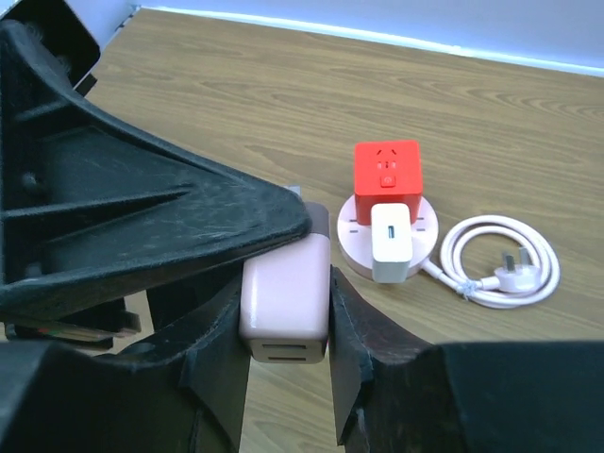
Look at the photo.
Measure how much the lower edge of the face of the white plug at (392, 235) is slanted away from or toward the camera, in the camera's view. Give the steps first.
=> Normal (right, down, forward): (-0.15, -0.45, -0.88)
Result: toward the camera by 25 deg
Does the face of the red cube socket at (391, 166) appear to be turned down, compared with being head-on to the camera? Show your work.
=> Normal (right, down, forward): (-0.18, -0.46, -0.87)
Result: no
